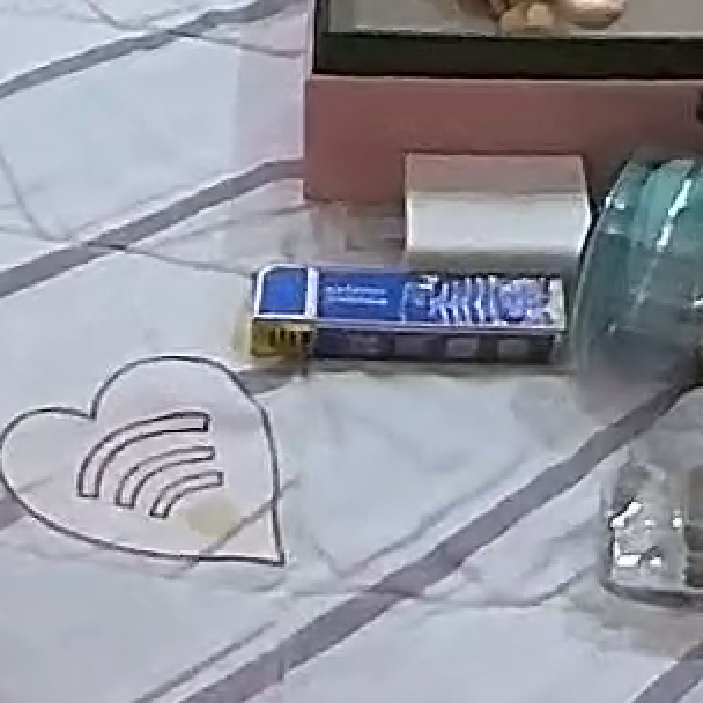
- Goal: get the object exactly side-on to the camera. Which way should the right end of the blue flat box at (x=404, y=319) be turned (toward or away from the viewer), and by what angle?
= turn it toward the viewer by 4 degrees
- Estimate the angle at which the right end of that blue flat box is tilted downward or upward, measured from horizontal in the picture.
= down by 3 degrees
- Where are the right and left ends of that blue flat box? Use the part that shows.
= (x=563, y=323) and (x=245, y=309)
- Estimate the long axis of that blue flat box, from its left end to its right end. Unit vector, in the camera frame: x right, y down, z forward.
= [1.00, 0.06, 0.04]
